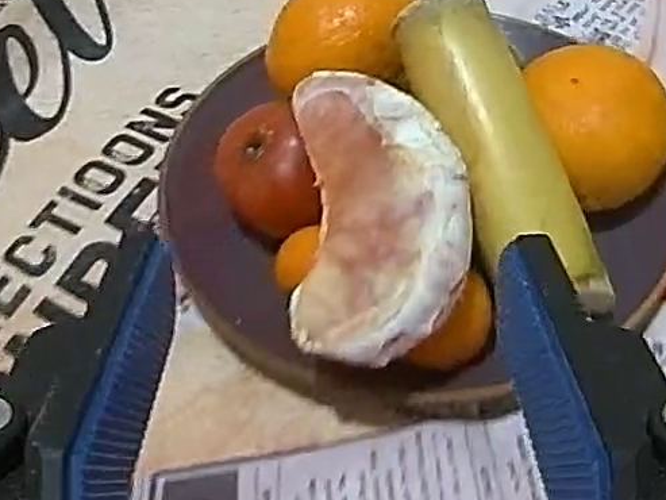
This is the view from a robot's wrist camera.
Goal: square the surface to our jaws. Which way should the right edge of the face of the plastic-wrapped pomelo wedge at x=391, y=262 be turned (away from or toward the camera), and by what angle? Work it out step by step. Normal (right, down, forward): [-0.34, -0.50, -0.80]
Line between the fingertips: [1.00, 0.00, 0.01]
Result: turn it away from the camera by 20 degrees
